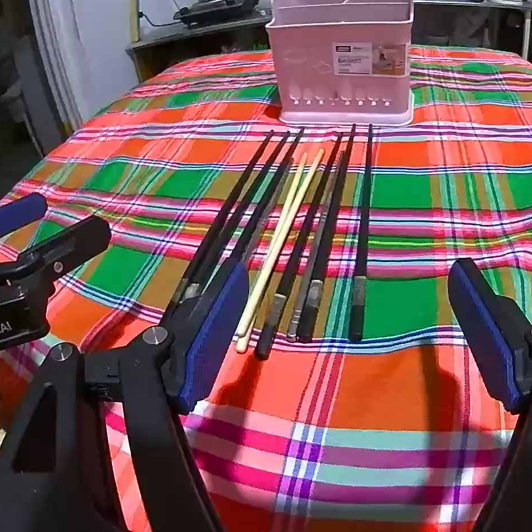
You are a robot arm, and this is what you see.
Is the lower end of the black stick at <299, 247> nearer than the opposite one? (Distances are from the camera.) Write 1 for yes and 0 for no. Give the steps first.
Ends: lower <259, 359>; upper <340, 135>
Axis, upper to lower (right, down, forward): (-0.32, 0.75, -0.58)
Result: 1
